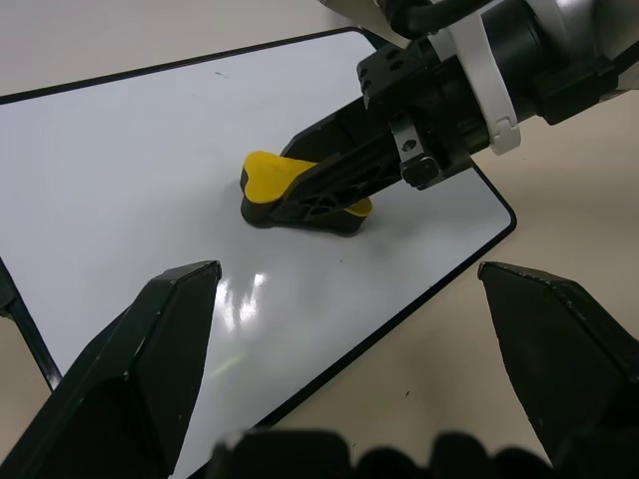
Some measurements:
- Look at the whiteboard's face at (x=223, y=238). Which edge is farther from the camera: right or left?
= Right.
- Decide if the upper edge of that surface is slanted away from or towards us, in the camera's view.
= Away.
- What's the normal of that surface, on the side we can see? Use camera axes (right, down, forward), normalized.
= x=0.34, y=-0.48, z=-0.81
